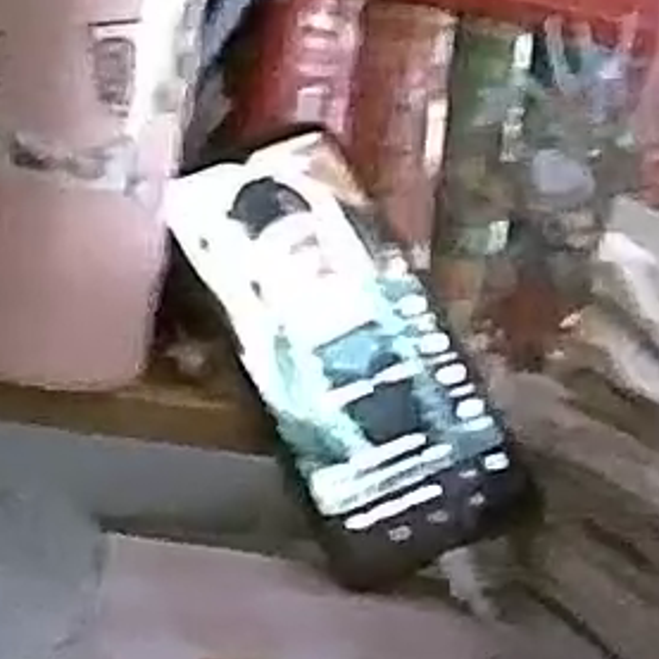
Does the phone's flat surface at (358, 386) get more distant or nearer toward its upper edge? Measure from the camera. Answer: More distant
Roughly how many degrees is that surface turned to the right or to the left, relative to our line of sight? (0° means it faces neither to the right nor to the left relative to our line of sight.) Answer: To the right by 12°
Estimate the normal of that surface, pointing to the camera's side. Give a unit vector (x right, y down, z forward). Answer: (0.16, -0.48, -0.86)
